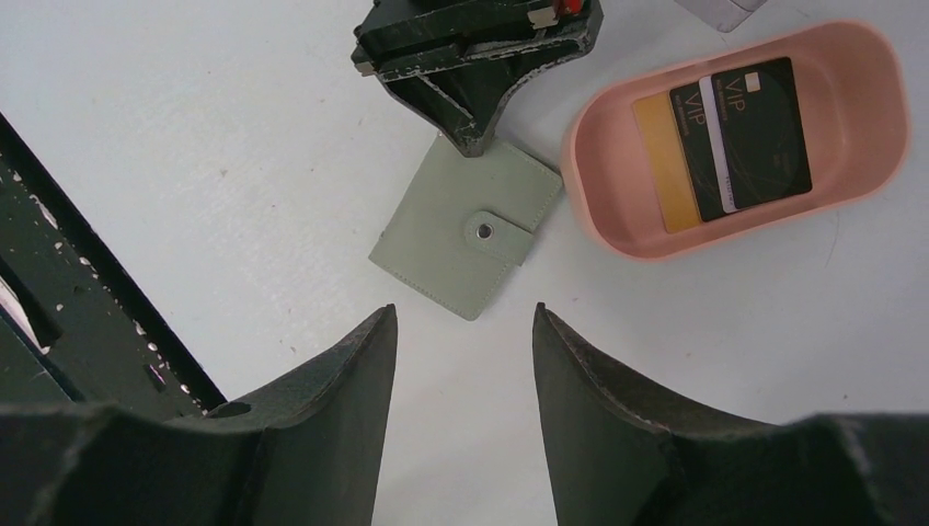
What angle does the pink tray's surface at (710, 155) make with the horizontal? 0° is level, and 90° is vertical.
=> 1 degree
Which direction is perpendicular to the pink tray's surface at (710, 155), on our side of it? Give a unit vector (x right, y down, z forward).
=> x=0.00, y=0.09, z=-1.00
